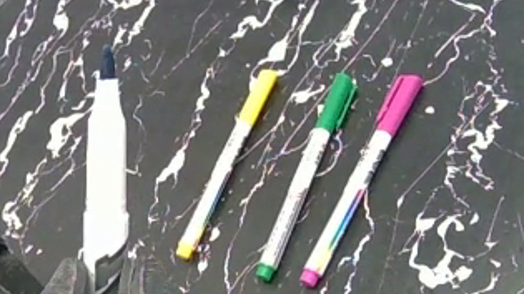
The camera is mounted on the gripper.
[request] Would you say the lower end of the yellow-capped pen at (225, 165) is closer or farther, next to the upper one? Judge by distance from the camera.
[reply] Closer
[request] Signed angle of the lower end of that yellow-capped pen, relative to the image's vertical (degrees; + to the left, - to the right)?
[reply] 25
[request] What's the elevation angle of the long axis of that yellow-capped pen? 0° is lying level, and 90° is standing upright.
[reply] 1 degree
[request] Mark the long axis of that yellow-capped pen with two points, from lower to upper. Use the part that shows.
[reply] (181, 258) and (270, 69)
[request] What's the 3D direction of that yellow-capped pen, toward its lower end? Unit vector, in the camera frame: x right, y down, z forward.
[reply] x=-0.37, y=0.84, z=-0.39
